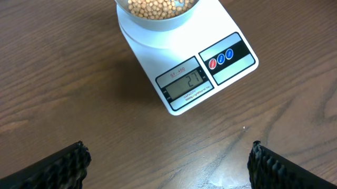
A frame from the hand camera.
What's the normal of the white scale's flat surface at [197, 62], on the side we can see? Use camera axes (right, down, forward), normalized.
[0.00, -0.08, -1.00]
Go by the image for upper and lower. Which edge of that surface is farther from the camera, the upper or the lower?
the upper edge
